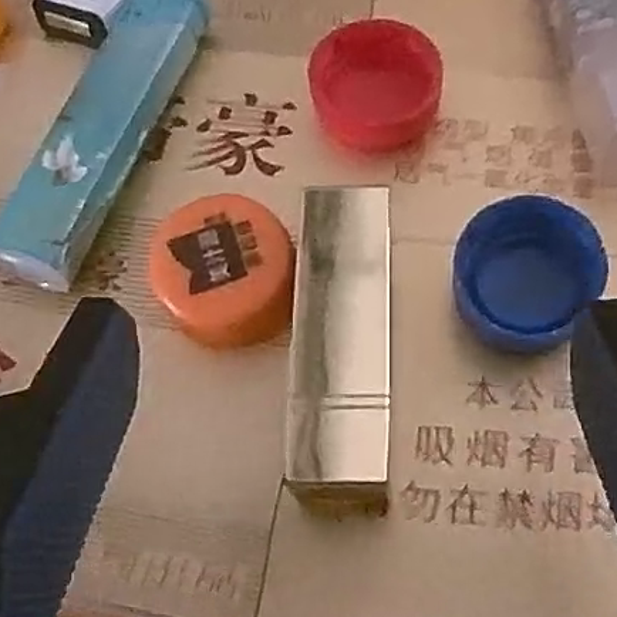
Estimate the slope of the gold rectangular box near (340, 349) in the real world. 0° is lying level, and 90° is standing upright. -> 1 degree.
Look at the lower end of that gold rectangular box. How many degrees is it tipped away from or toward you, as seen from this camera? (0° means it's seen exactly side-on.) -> Toward me by 24 degrees.
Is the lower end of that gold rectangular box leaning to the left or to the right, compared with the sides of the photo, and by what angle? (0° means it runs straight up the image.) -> To the left by 1 degree.
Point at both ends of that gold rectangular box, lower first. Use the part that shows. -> (336, 512) and (344, 185)
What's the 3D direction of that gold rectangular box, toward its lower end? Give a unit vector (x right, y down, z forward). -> [-0.04, 0.90, -0.43]
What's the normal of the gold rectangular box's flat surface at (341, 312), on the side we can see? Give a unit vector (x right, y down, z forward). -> [-0.06, -0.41, -0.91]
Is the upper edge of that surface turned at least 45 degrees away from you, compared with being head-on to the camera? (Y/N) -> N
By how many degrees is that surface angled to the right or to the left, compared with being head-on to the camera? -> To the left by 2 degrees.
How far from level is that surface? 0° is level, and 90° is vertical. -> 4 degrees.
